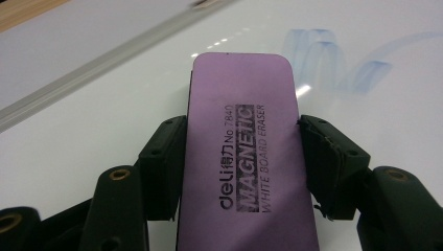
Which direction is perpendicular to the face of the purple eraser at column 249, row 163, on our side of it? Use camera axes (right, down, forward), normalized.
[0.03, -0.43, -0.90]
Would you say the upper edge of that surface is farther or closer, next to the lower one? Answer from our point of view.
farther
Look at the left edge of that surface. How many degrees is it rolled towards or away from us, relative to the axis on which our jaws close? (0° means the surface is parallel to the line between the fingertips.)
towards by 2°
